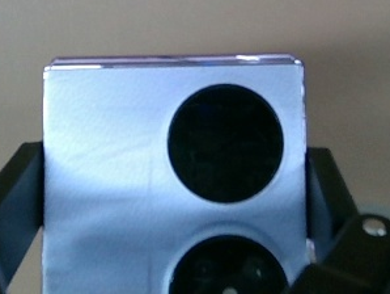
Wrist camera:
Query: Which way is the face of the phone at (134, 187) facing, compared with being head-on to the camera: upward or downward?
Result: downward
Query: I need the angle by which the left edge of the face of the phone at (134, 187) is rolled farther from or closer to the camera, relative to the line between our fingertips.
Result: 3 degrees farther from the camera
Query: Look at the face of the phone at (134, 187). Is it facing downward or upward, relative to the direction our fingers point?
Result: upward
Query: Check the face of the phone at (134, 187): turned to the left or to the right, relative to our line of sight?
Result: to the left
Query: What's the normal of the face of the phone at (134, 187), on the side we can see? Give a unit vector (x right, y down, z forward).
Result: [-0.08, 0.22, -0.97]
